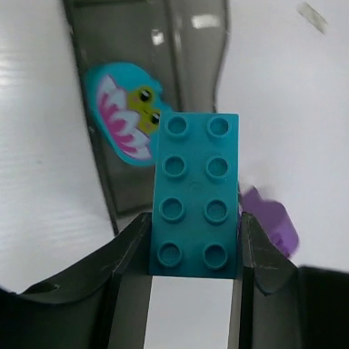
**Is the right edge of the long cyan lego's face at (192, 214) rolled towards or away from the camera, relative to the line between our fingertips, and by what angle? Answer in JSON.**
{"direction": "towards", "degrees": 1}

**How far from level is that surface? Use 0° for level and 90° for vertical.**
41°

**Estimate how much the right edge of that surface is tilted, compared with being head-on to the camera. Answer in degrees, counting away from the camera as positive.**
-2

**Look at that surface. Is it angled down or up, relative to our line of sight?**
Up

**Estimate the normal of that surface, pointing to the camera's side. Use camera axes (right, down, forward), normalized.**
[-0.07, -0.26, -0.96]

